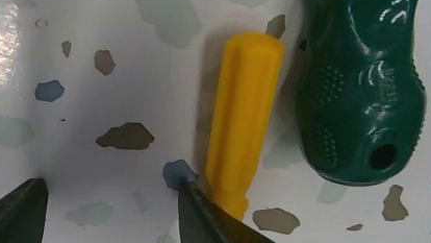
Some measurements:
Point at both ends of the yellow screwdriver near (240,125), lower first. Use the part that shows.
(220,215) and (260,33)

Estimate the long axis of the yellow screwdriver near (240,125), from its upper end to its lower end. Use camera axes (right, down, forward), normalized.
[-0.15, 0.86, 0.49]

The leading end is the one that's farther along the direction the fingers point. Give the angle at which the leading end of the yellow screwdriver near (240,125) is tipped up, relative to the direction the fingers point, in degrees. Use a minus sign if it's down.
73

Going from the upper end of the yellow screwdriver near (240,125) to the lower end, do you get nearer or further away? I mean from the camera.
further away

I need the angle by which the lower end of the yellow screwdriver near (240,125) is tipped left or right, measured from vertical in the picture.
12 deg left

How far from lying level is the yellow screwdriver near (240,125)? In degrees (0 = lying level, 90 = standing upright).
3 deg

